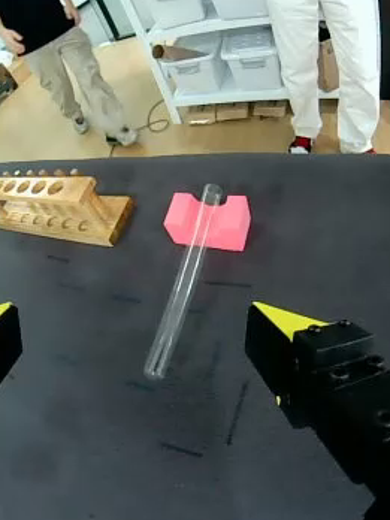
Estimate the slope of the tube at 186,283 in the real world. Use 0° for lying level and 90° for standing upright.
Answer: 8°
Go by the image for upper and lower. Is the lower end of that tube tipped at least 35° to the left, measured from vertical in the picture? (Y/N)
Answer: N
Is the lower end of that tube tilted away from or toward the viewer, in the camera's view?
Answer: toward
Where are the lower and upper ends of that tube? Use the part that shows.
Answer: 152,379 and 215,185
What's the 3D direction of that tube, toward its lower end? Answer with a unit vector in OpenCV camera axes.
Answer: x=-0.28, y=0.92, z=-0.29
